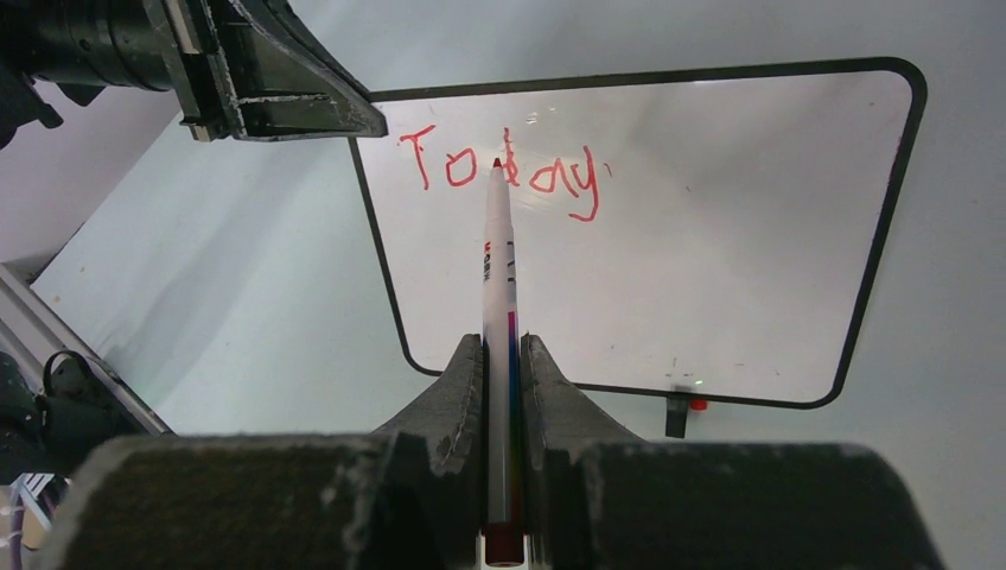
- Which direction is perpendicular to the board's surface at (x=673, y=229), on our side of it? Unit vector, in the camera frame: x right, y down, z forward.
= [-0.32, 0.48, -0.82]
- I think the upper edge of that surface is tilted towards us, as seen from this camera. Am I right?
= yes
